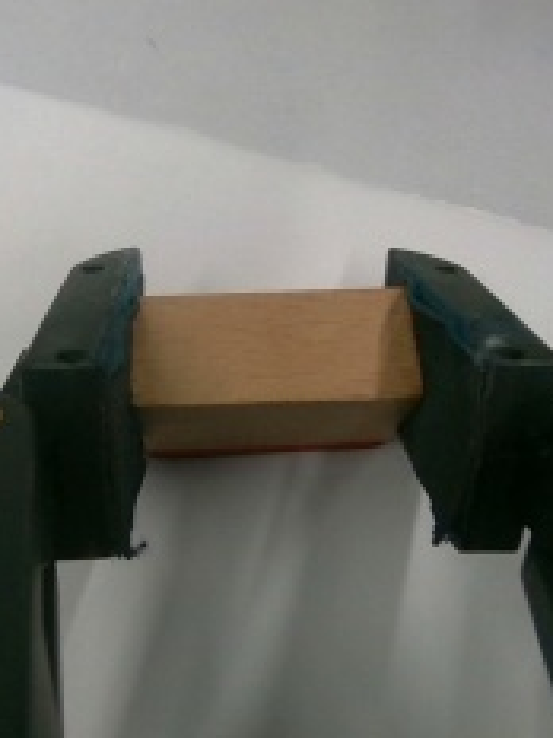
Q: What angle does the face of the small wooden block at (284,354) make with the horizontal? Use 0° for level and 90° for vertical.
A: 6 deg
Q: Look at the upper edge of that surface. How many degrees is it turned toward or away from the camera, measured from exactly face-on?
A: 27 deg away
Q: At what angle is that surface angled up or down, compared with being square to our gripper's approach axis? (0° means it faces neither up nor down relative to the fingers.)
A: 44 deg up
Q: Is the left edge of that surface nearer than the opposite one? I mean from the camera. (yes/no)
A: Yes
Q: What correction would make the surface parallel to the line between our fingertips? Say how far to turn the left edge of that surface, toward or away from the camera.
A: Turn it 4 deg away from the camera
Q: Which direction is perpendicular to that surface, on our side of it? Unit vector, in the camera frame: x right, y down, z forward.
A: x=0.13, y=-0.43, z=-0.89
